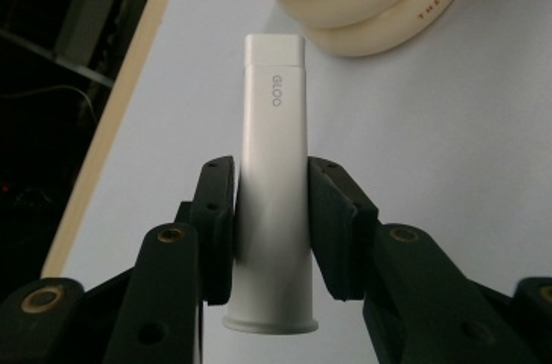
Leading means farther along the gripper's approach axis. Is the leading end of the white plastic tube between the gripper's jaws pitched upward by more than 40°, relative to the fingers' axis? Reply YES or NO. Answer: YES
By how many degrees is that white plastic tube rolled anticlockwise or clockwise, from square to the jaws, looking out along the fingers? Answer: clockwise by 2°
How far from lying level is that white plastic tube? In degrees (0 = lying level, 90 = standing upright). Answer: 4°
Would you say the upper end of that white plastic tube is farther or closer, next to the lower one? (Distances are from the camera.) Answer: farther
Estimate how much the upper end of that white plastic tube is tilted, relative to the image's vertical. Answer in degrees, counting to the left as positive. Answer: -1
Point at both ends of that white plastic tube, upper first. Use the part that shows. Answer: [275, 34] and [268, 333]
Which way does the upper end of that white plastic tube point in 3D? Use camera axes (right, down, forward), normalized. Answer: x=0.02, y=-0.99, z=0.16
